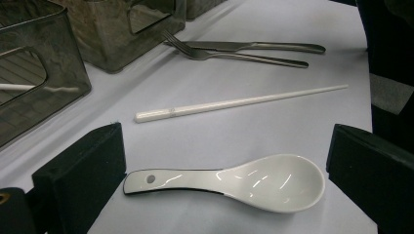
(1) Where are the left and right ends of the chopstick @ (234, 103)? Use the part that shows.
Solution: (134, 118) and (348, 86)
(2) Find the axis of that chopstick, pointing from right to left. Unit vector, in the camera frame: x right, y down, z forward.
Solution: [-0.95, 0.16, -0.28]
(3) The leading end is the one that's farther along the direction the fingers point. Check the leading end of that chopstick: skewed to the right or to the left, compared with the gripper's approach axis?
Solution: To the right.
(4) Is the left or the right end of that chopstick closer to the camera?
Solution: The left end.
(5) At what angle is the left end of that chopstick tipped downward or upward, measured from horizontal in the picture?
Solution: 9° downward.
